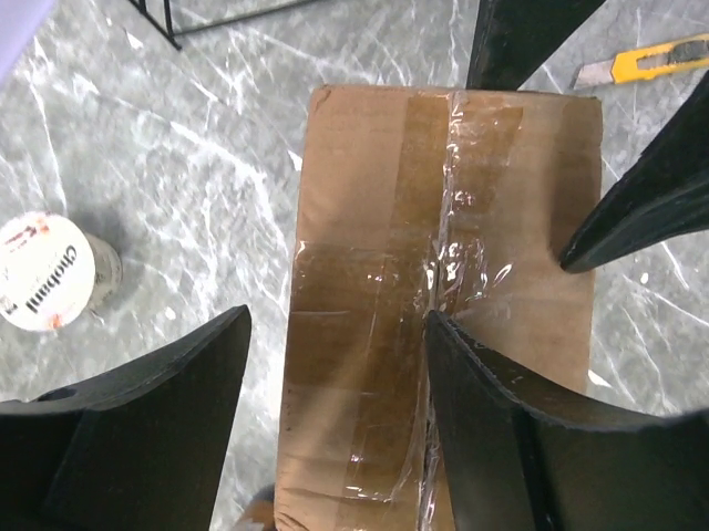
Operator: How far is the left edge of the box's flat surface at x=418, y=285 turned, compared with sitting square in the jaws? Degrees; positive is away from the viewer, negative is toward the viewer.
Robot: 6
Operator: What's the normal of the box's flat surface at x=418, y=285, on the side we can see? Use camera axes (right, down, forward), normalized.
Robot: x=-0.11, y=-0.02, z=-0.99
